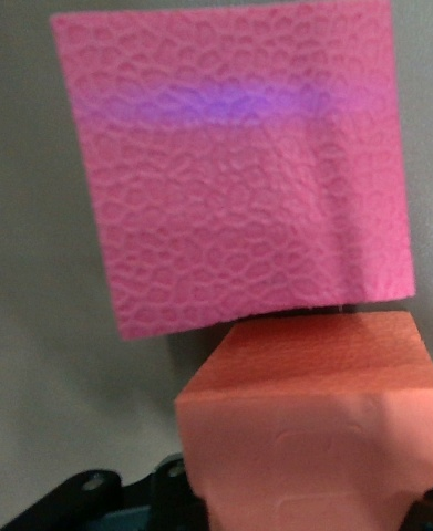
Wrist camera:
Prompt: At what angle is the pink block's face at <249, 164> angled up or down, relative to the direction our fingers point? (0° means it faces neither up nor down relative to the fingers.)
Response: 2° down

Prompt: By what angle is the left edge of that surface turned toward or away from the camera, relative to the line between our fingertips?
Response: 7° toward

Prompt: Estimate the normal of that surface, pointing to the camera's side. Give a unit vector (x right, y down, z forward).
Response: [-0.18, 0.14, -0.97]

